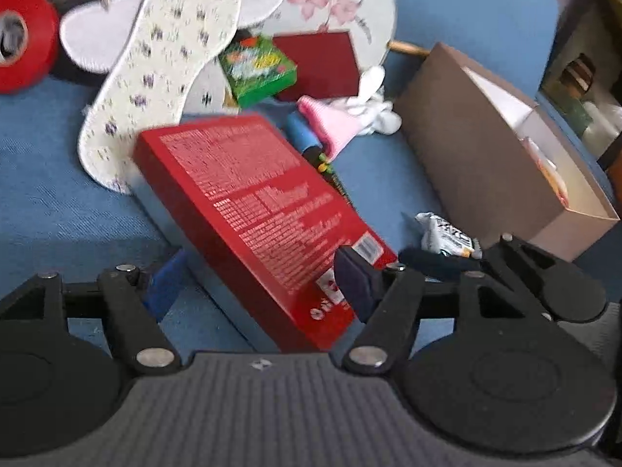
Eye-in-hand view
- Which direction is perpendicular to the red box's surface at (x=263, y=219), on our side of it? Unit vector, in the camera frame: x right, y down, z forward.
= [0.52, -0.60, -0.61]
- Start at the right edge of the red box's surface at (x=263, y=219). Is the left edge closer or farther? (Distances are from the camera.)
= Closer.
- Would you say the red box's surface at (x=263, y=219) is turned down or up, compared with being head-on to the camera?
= Up.
